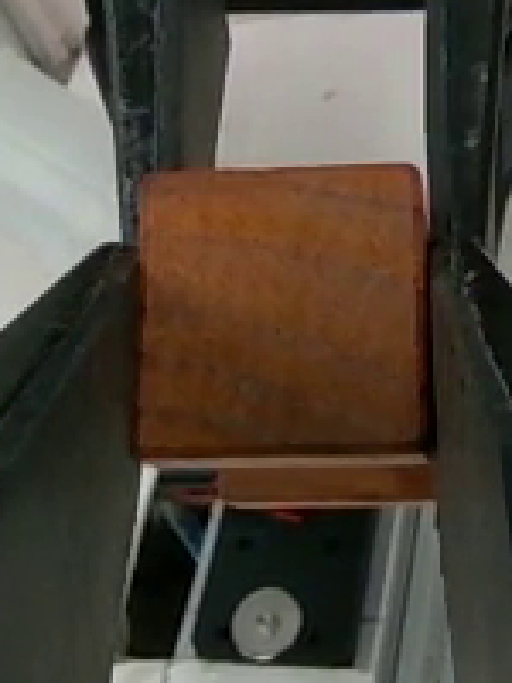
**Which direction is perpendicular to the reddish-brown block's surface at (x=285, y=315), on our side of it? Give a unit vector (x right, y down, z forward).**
[-0.15, -0.14, -0.98]

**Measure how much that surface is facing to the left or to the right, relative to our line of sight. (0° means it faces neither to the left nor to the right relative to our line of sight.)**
8 deg left

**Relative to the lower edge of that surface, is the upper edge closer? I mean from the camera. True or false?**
false

